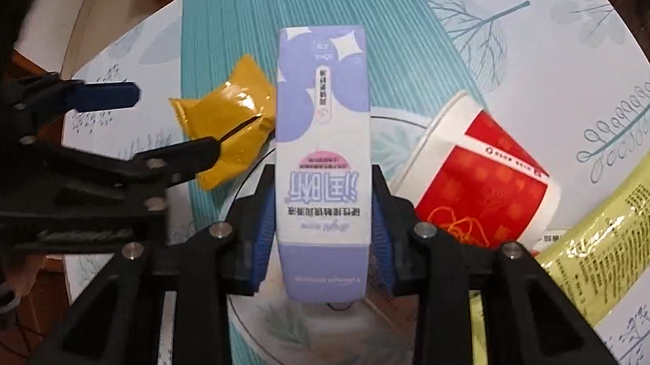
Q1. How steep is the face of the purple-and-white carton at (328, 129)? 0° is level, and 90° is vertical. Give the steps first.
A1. Normal (right, down, forward): [-0.05, 0.04, -1.00]
Up: [-0.27, -0.12, -0.96]
Result: 16°.

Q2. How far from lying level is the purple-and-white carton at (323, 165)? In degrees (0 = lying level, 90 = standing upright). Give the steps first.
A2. Ends: upper (321, 26); lower (325, 302)
Axis, lower to upper (right, down, forward): [-0.02, -1.00, -0.09]
Up: [-0.27, -0.12, -0.96]
Result: 12°.

